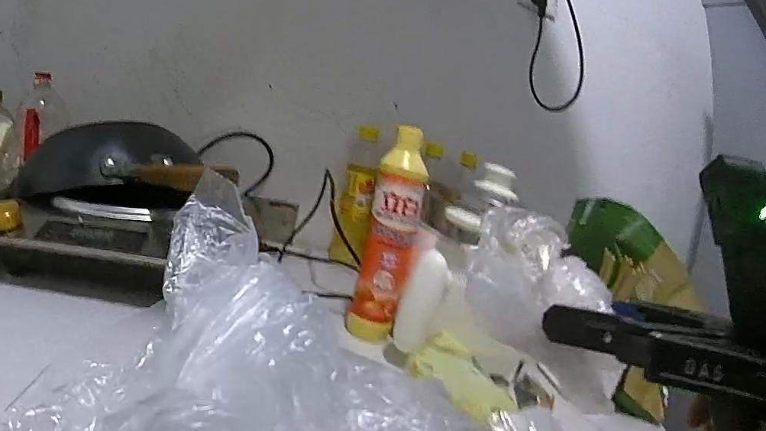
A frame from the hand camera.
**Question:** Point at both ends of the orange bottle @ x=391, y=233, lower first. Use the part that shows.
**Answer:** x=365, y=340 and x=409, y=125

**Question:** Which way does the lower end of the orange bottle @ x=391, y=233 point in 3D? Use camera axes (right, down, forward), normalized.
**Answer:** (-0.22, 0.97, 0.09)

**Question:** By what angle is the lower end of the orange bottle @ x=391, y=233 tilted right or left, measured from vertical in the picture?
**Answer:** Left by 12 degrees

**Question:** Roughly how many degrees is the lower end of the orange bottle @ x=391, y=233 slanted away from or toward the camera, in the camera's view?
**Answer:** Away by 7 degrees

